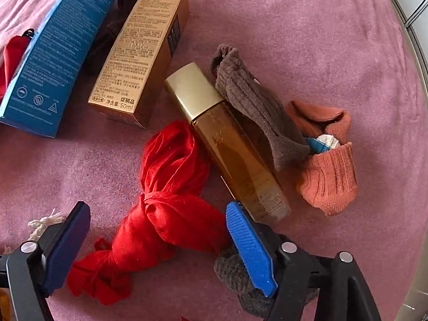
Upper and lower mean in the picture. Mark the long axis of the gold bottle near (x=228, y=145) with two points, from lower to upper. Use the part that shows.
(x=274, y=223) and (x=175, y=71)
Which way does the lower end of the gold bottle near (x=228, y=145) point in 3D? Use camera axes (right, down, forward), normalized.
x=0.54, y=0.84, z=-0.03
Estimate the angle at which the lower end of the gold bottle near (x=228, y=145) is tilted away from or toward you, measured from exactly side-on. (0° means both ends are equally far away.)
Toward me by 3 degrees
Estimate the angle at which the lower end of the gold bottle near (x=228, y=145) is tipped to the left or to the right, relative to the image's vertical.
To the right by 33 degrees
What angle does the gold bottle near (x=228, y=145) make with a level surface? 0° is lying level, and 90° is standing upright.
2 degrees
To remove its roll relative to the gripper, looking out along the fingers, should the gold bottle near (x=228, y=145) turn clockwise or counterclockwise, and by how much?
Turn it clockwise by 34 degrees
